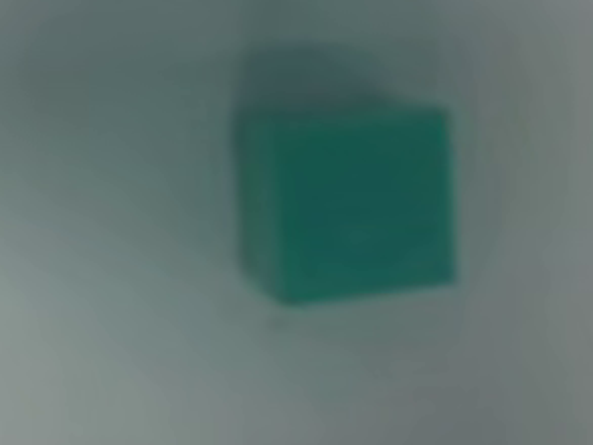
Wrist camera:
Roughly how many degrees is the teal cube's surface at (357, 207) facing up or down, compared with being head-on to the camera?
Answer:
down by 3 degrees
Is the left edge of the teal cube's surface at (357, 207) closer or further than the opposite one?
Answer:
closer
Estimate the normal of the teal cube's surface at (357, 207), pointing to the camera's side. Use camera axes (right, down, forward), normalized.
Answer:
(0.22, 0.07, -0.97)
